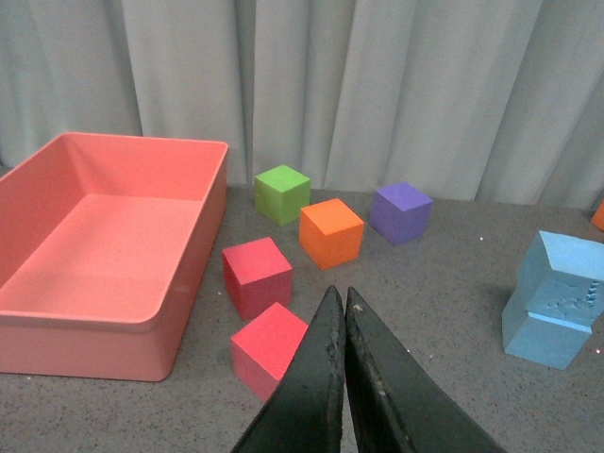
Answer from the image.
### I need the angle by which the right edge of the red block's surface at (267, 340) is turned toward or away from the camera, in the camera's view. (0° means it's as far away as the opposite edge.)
1 degree away

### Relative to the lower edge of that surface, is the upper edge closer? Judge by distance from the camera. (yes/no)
No

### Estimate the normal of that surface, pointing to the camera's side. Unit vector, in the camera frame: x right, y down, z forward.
[0.07, -0.80, -0.60]

